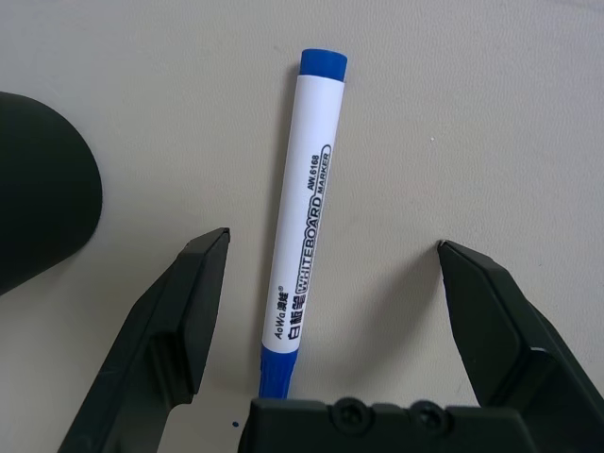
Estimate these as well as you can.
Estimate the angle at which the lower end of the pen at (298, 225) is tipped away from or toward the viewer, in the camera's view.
away by 19 deg

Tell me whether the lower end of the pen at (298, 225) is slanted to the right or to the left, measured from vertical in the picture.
left

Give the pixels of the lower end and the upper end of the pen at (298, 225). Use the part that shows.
(272, 399) and (325, 50)

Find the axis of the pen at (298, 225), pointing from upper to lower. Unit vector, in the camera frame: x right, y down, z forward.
[-0.15, 0.95, 0.26]

